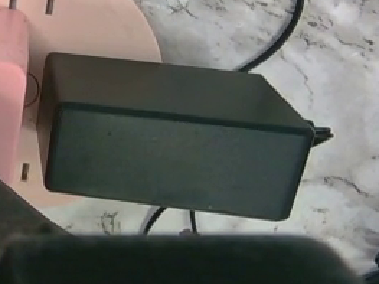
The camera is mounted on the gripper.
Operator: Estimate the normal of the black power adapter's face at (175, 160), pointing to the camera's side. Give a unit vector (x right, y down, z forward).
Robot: (0.22, 0.46, -0.86)
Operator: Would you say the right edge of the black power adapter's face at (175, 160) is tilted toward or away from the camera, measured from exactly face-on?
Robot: away
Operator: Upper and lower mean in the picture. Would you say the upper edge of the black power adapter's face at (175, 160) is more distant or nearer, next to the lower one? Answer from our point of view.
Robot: nearer
